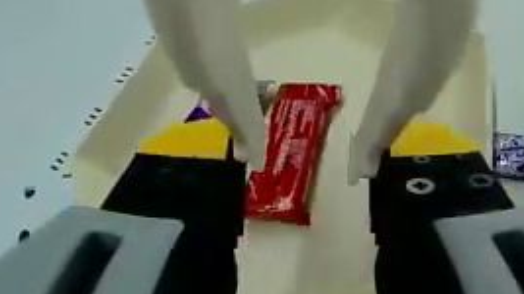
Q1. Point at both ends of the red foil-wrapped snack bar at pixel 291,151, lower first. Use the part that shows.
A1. 270,223 and 311,78

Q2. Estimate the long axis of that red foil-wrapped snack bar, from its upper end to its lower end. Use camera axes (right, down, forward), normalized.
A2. x=-0.27, y=0.83, z=-0.48

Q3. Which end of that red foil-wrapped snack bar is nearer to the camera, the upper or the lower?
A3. Lower

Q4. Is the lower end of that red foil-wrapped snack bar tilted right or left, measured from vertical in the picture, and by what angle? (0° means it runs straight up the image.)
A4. Left by 16°

